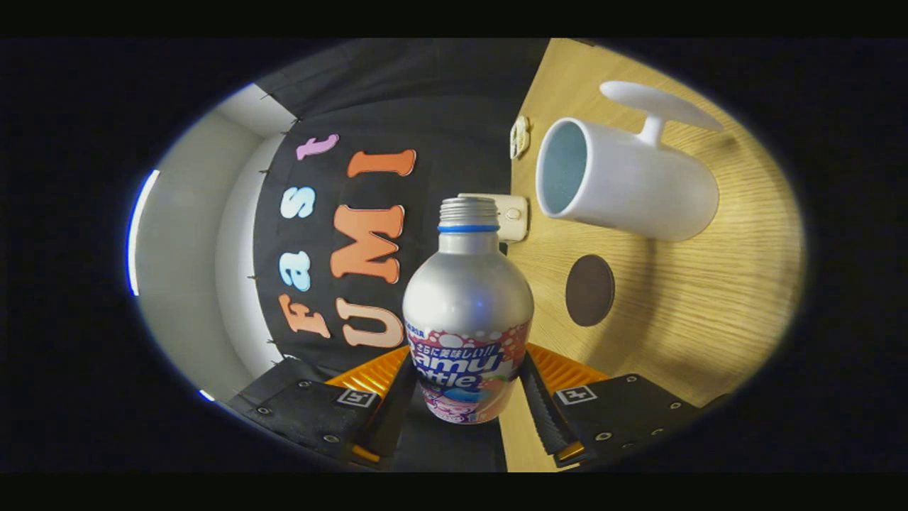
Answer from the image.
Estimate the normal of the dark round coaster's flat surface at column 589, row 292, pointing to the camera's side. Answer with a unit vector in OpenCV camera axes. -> [-1.00, -0.04, -0.01]
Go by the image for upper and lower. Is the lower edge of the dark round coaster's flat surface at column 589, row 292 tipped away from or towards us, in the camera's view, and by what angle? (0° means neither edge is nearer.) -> 0 degrees
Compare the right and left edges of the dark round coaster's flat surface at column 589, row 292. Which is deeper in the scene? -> left
